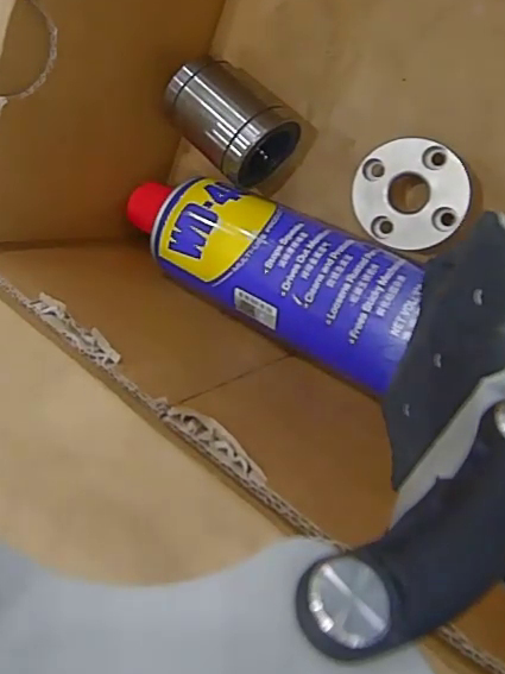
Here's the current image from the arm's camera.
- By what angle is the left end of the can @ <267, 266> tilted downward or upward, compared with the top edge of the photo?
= Up by 29°.
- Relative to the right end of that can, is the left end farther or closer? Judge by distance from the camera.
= Farther.
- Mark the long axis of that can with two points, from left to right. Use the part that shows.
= <135, 192> and <411, 346>
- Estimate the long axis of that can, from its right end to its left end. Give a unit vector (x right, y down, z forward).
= x=-0.78, y=-0.50, z=0.36
